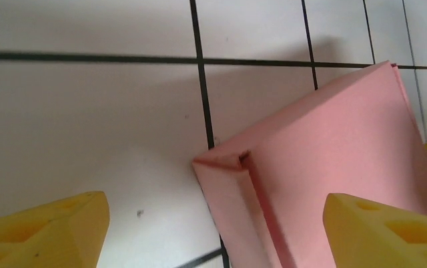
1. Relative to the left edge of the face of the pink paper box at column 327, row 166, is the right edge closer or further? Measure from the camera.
further
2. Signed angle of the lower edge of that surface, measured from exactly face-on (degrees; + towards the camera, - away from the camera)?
0
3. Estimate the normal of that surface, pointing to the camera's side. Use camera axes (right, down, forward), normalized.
(0.54, -0.07, -0.84)
